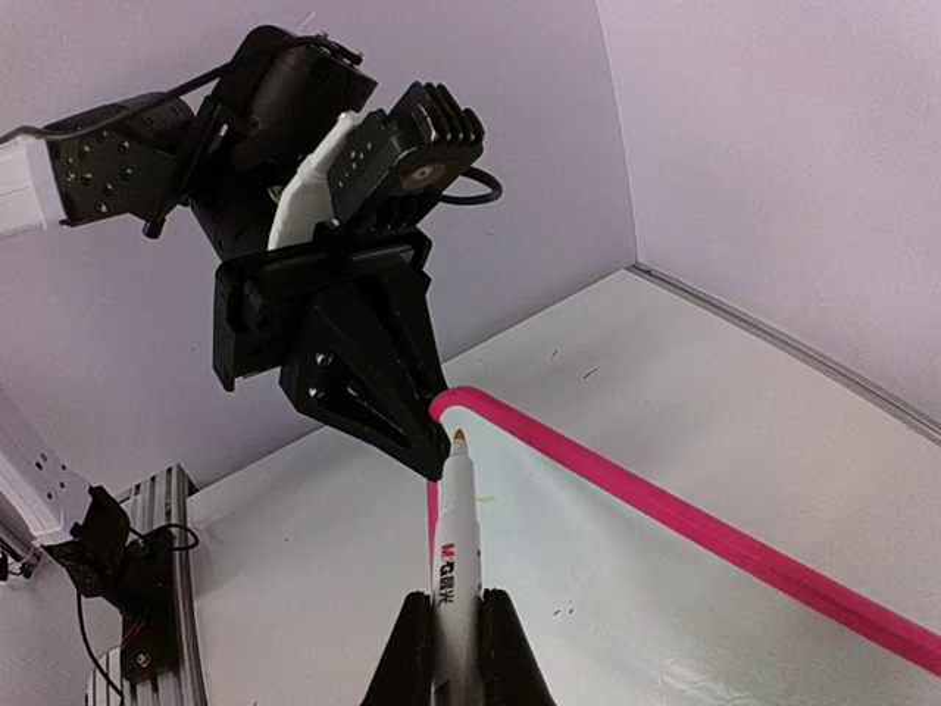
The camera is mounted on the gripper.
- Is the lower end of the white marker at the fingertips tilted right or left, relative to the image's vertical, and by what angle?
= left by 1°
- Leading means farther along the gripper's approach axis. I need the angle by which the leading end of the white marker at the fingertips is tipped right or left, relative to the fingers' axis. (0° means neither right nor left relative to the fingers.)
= right by 1°
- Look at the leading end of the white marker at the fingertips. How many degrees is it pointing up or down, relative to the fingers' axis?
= down by 2°
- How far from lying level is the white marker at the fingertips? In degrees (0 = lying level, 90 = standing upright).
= 11°
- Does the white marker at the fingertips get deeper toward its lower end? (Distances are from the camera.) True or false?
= false
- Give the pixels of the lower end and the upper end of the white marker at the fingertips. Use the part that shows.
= <455, 705> and <459, 430>
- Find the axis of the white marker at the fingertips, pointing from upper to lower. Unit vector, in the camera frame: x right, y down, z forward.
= x=0.01, y=0.41, z=-0.91
